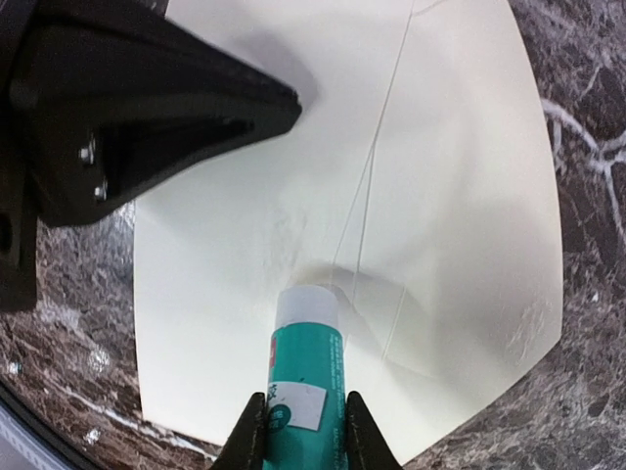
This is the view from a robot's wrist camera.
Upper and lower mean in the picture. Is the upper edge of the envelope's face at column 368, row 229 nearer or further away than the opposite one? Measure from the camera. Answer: Nearer
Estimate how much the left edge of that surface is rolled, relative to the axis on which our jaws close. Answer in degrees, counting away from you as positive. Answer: 7
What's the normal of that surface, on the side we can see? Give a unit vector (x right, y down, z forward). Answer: [-0.10, 0.23, -0.97]
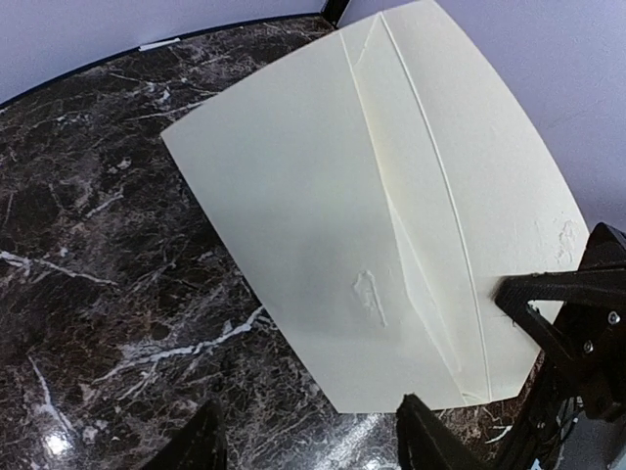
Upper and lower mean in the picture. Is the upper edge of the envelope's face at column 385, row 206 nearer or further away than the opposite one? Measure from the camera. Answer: Nearer
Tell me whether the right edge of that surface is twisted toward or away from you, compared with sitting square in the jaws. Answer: Toward
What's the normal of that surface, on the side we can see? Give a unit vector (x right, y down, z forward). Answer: [-0.25, 0.50, -0.83]
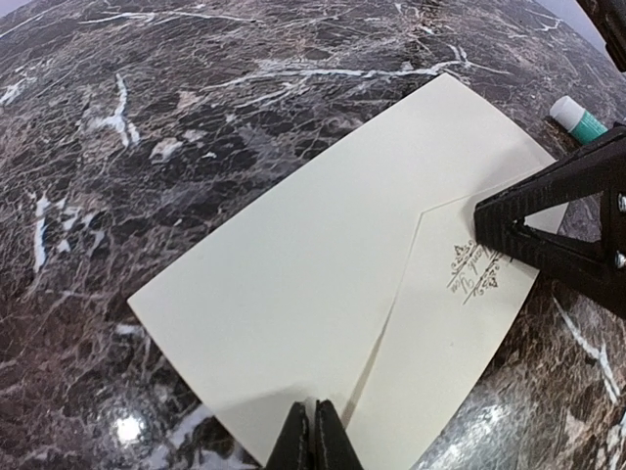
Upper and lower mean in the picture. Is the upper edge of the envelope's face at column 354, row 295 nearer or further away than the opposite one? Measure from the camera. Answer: Further away
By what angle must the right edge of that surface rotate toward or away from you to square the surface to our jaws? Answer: Turn it 6° toward me
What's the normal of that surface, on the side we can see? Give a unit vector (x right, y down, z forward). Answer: [0.10, -0.47, -0.88]
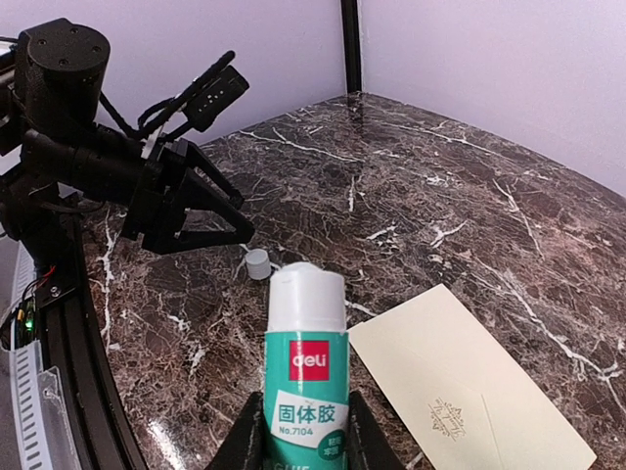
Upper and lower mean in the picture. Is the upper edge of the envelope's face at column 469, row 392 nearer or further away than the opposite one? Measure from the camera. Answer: Further away
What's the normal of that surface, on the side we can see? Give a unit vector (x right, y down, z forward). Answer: [-0.08, -0.76, -0.64]
